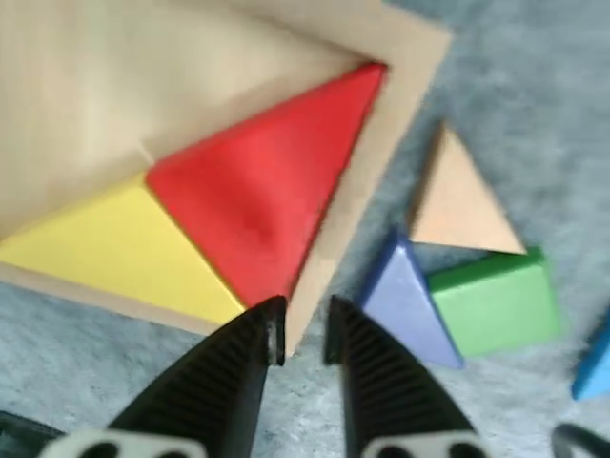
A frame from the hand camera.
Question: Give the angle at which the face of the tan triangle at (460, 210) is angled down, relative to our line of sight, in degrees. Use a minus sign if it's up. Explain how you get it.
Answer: Normal (right, down, forward): (-0.08, 0.57, -0.82)
Result: 33

